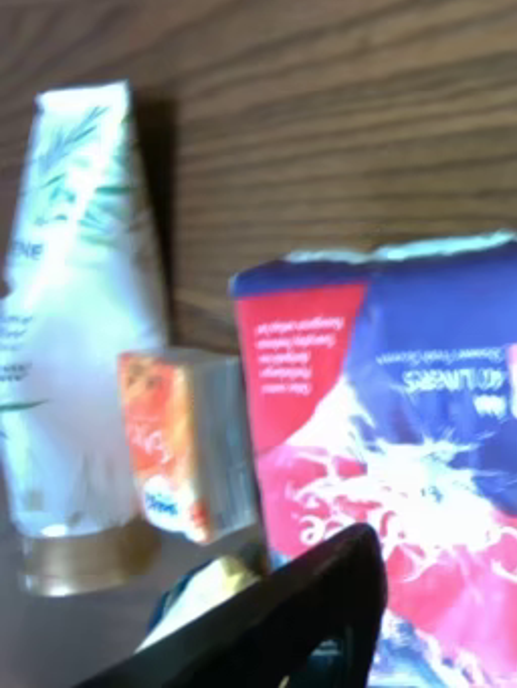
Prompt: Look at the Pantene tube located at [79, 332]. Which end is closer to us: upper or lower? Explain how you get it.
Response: Ends: upper [90, 76]; lower [66, 594]
Axis, lower to upper (right, down, forward): (0.05, -0.98, -0.19)
Result: the upper end

